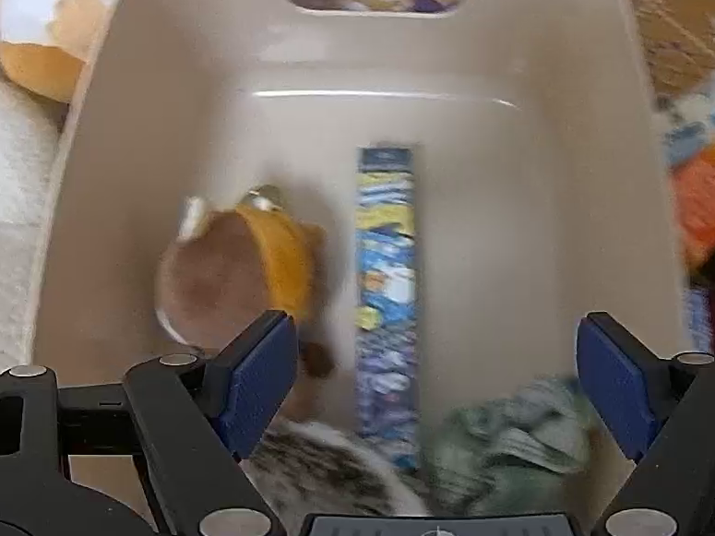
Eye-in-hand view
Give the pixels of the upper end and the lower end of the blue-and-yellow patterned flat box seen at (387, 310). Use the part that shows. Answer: (384, 145) and (392, 475)
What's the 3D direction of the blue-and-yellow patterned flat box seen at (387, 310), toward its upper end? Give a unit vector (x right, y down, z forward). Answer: [0.00, -0.96, 0.28]
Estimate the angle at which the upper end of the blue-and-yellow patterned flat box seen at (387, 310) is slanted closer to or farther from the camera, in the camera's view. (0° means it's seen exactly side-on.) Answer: 13 degrees farther
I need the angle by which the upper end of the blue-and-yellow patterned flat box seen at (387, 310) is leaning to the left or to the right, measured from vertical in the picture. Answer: 1 degree left
